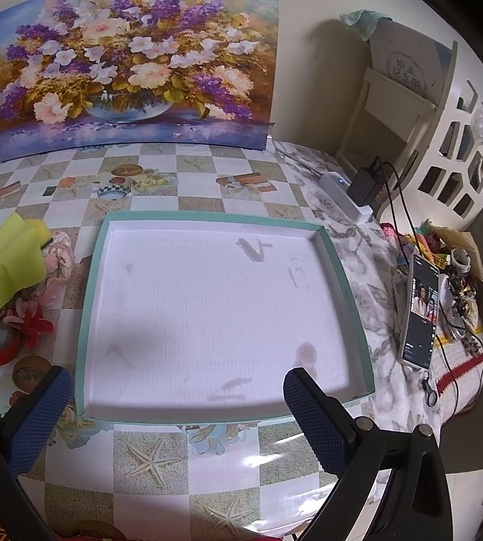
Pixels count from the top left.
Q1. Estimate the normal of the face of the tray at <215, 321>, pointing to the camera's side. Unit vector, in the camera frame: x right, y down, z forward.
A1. (0.25, -0.57, -0.78)

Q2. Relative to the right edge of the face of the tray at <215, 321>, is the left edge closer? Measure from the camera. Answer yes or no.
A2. yes

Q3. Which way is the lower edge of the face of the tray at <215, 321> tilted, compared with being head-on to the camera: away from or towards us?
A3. towards

